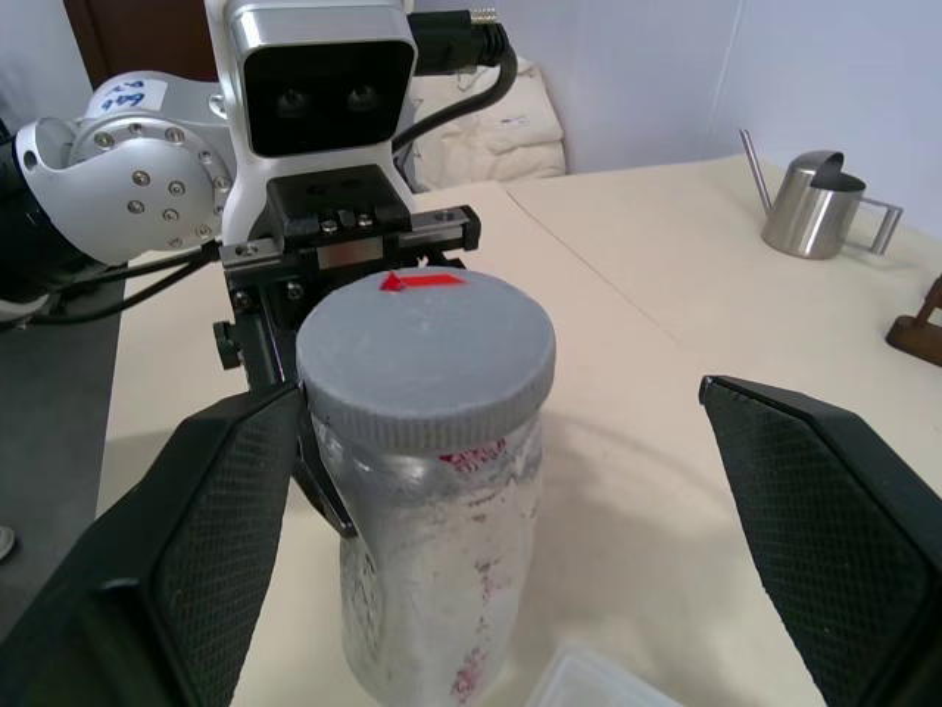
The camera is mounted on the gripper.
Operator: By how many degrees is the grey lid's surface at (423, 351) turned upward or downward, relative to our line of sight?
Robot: 53° up
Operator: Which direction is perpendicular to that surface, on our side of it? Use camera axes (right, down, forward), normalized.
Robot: [-0.02, -0.79, -0.61]
